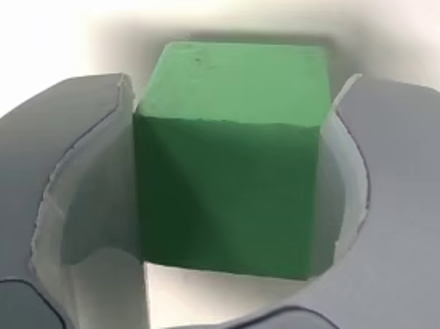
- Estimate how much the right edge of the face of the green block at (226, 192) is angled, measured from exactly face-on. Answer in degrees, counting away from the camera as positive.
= -6
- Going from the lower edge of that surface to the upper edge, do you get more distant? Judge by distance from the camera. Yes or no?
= No
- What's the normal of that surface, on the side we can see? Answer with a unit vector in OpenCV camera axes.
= [-0.10, 0.45, -0.89]
